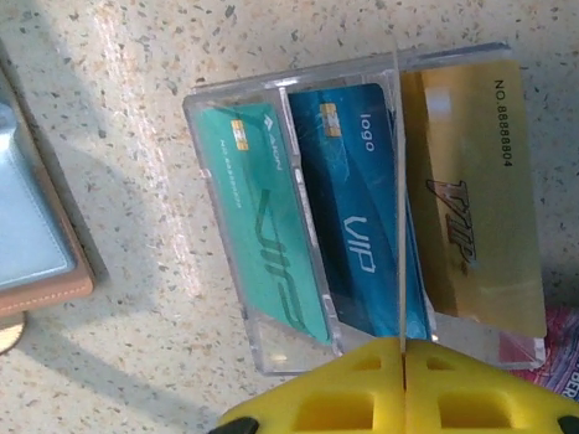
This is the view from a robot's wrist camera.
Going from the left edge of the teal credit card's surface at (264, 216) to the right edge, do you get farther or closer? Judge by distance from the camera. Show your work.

Normal (right, down, forward): (-0.81, 0.33, -0.48)
Result: Closer.

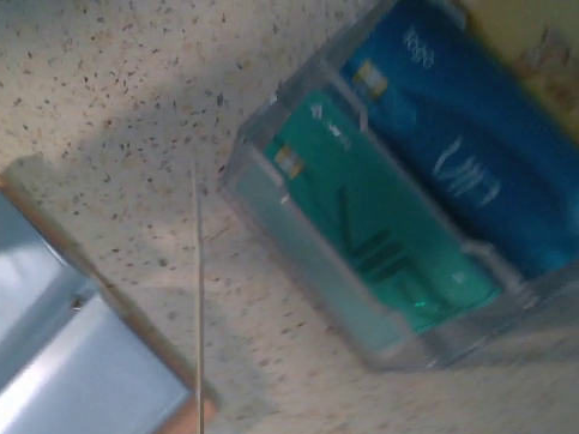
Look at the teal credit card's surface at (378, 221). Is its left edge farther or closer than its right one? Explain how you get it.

Normal (right, down, forward): (-0.53, 0.36, -0.77)
Result: Farther.

